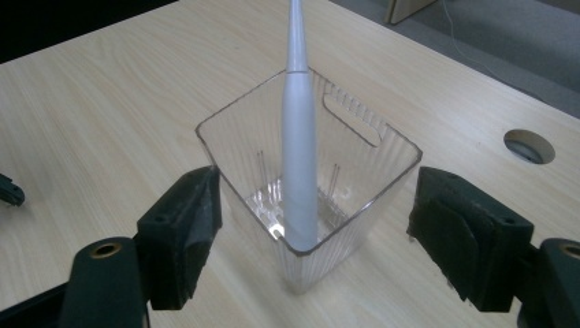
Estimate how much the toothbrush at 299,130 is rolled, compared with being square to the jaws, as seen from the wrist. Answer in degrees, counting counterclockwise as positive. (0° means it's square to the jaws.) 2
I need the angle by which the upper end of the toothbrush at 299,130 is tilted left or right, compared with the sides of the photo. left by 1 degree
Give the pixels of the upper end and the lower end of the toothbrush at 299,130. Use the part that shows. 296,0 and 301,250
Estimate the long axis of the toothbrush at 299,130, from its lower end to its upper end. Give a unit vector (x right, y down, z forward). [-0.02, -1.00, -0.07]
